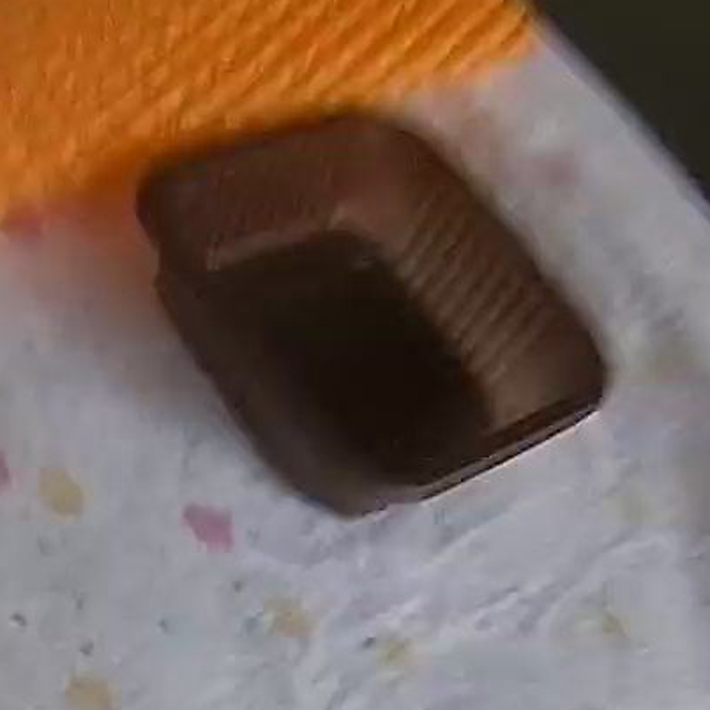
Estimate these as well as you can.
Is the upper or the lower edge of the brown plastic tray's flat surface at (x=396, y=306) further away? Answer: Upper
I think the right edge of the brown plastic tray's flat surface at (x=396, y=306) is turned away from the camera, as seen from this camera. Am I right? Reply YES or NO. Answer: YES
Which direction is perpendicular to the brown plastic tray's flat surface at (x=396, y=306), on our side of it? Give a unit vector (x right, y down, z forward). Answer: x=0.26, y=-0.52, z=-0.81
